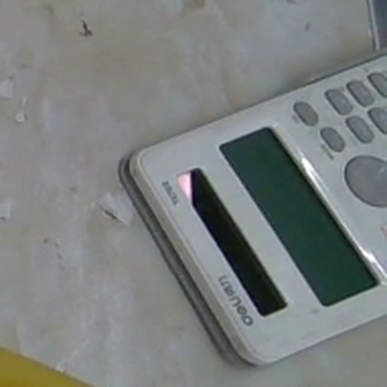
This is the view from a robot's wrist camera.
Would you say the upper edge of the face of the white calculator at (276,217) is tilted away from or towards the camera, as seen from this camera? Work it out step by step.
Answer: Normal (right, down, forward): (0.45, -0.25, -0.86)
Result: away from the camera
